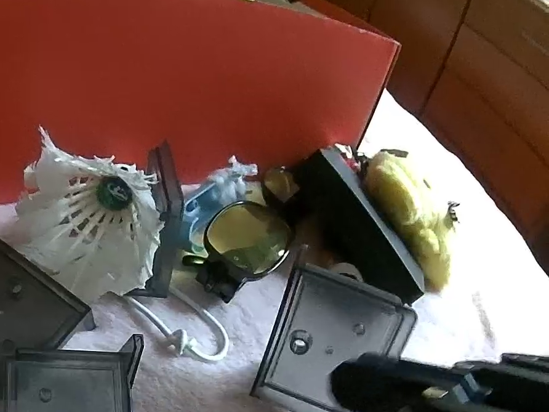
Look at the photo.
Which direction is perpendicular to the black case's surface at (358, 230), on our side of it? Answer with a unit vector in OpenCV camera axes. x=-0.40, y=0.18, z=-0.90
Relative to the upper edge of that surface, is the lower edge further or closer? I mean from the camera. further
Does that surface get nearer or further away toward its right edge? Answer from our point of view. nearer
